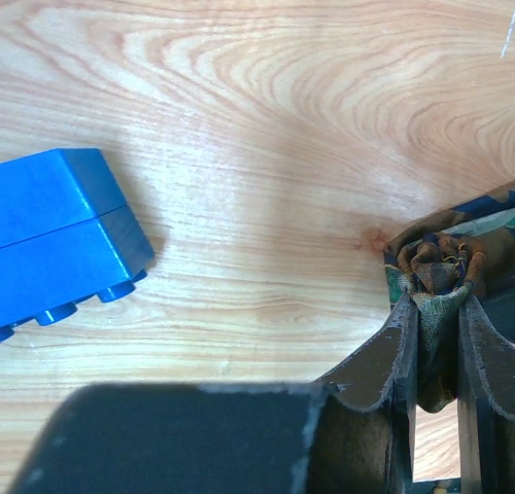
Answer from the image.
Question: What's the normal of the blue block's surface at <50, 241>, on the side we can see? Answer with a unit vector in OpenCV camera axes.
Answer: x=0.01, y=0.21, z=-0.98

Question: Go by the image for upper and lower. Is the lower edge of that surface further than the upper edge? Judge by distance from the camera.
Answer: Yes

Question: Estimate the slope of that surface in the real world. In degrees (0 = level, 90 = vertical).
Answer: 1°

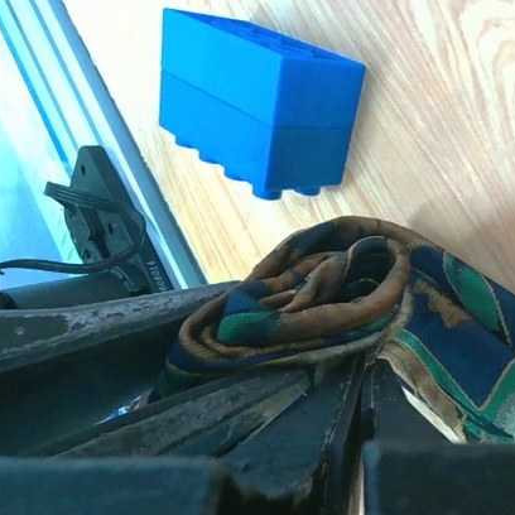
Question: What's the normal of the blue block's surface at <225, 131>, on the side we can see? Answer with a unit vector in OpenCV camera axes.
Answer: x=-0.82, y=0.17, z=-0.55

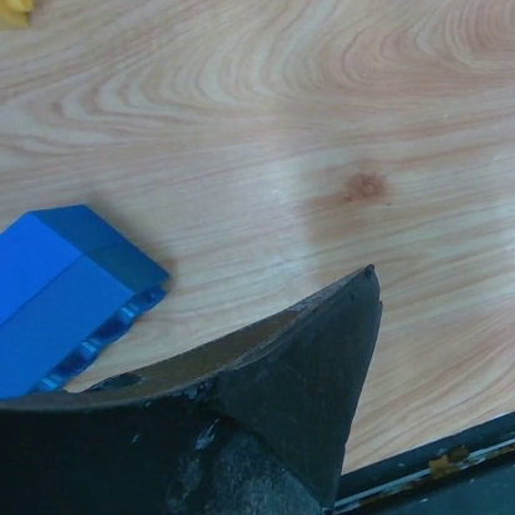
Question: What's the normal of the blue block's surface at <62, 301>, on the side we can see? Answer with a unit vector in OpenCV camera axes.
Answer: x=-0.19, y=0.16, z=-0.97

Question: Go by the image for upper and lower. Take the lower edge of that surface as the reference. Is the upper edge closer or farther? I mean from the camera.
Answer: Closer

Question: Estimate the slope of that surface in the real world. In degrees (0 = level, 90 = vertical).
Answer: 1°

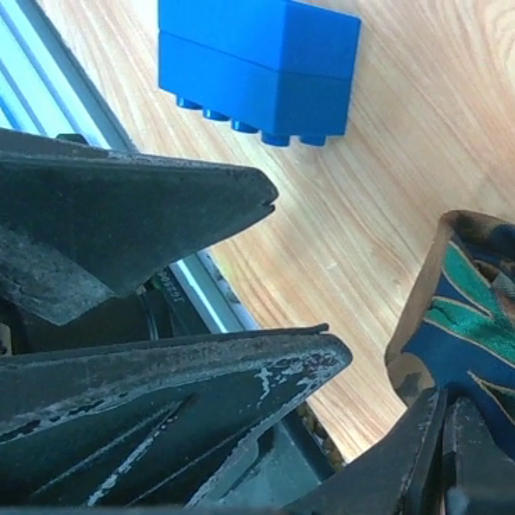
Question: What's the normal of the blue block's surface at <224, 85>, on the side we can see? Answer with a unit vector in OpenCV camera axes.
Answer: x=-0.79, y=0.18, z=-0.58

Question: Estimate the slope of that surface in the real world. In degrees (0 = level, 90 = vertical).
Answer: 1°

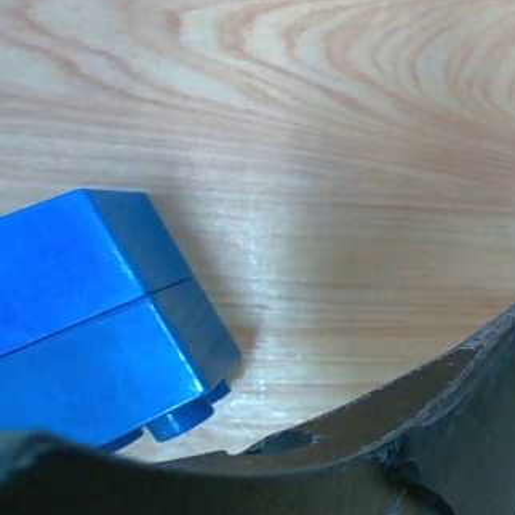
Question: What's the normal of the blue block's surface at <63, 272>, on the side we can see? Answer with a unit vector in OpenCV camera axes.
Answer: x=-0.14, y=0.06, z=-0.99

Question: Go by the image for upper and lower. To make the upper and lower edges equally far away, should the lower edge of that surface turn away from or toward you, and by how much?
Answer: Turn it toward me by 5°

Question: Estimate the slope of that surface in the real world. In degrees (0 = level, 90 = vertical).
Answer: 0°

